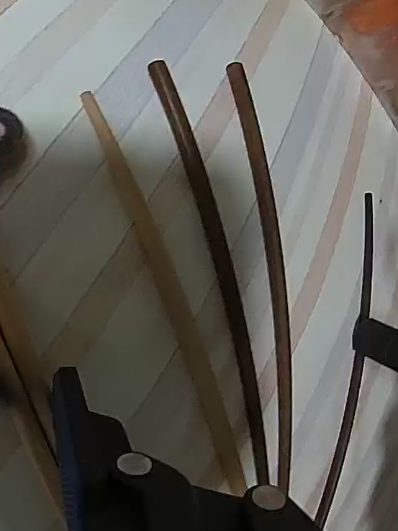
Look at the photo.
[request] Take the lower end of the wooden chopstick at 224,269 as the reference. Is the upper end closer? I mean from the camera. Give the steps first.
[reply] Ends: upper 154,61; lower 263,484
Axis, lower to upper (right, down, forward): x=-0.27, y=-0.95, z=-0.14
Result: Yes.
